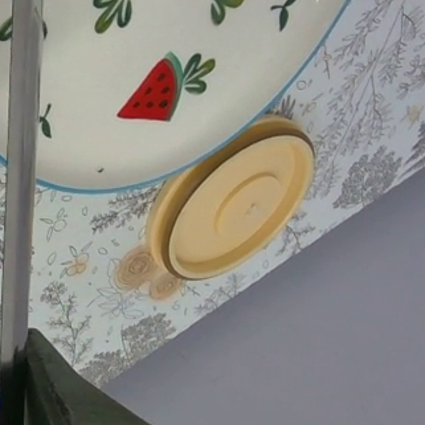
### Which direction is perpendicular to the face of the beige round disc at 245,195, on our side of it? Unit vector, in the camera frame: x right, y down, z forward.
x=0.60, y=0.61, z=-0.52

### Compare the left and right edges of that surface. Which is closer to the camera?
The left edge

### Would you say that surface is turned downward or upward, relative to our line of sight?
Downward

